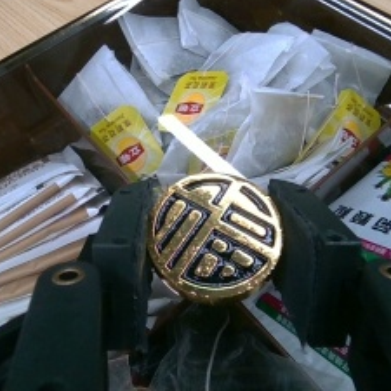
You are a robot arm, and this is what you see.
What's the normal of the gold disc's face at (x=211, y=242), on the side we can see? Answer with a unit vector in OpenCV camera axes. [-0.05, -0.45, -0.89]
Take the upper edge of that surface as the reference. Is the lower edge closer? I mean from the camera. Yep
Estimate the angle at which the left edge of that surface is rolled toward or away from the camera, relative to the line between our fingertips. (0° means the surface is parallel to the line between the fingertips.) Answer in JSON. {"direction": "away", "degrees": 6}
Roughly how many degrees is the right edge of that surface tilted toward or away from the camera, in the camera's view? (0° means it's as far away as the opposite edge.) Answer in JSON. {"direction": "toward", "degrees": 1}
